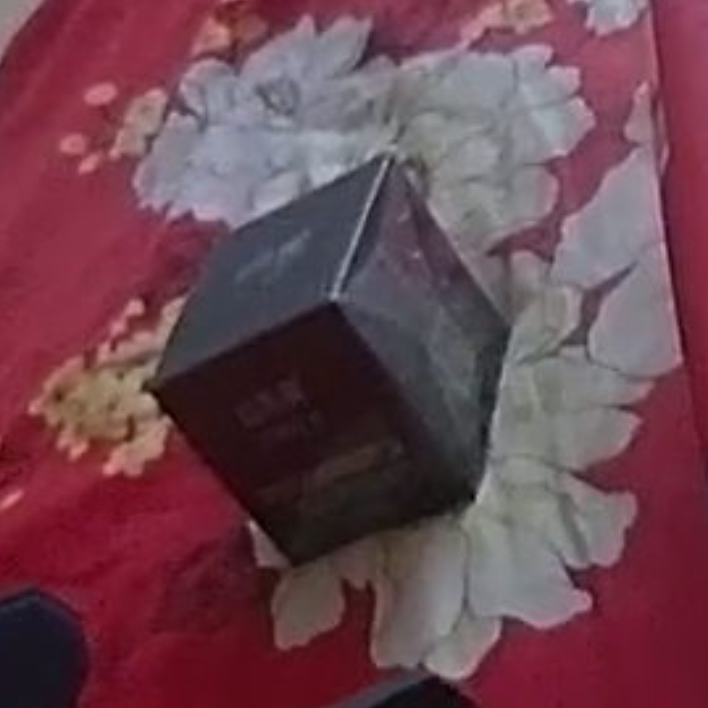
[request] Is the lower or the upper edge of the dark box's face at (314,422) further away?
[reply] Lower
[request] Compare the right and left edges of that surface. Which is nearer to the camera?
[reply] Right
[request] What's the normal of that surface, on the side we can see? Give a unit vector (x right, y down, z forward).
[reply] (-0.25, 0.58, -0.77)
